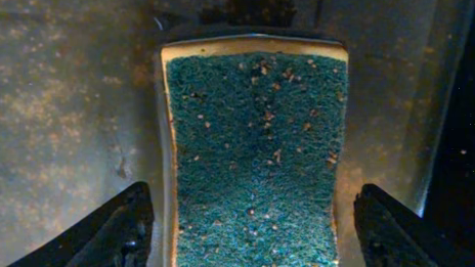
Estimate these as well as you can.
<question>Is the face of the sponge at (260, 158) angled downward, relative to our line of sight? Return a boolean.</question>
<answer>True</answer>
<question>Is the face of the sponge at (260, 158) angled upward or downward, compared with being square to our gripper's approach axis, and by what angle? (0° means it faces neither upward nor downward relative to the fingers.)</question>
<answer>Up by 18 deg.</answer>
